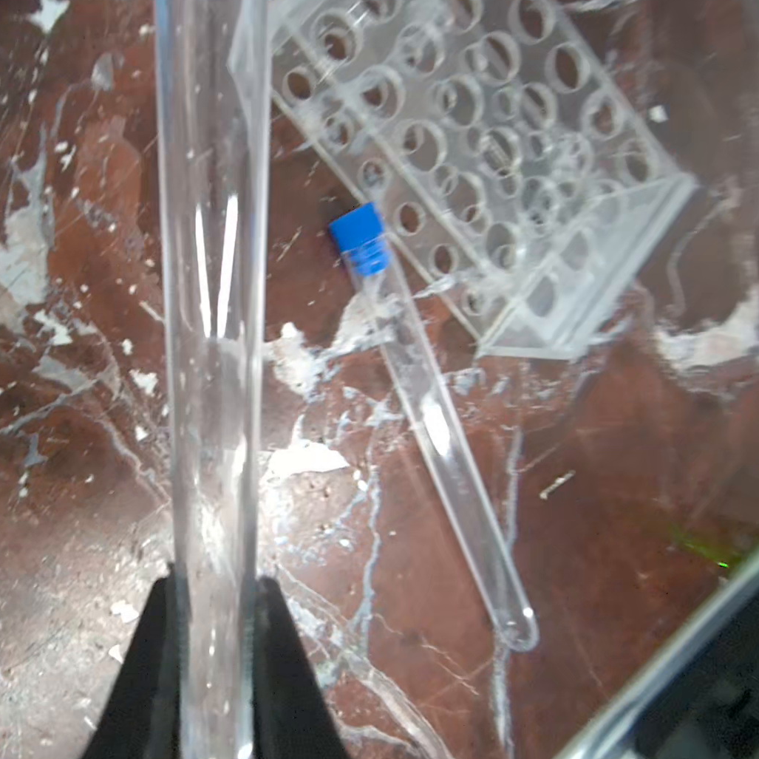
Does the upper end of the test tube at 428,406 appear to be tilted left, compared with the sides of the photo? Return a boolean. True
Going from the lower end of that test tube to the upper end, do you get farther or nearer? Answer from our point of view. Nearer.
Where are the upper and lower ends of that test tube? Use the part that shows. 349,212 and 527,650
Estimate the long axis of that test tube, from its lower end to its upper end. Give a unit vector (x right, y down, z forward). (-0.36, -0.87, -0.34)
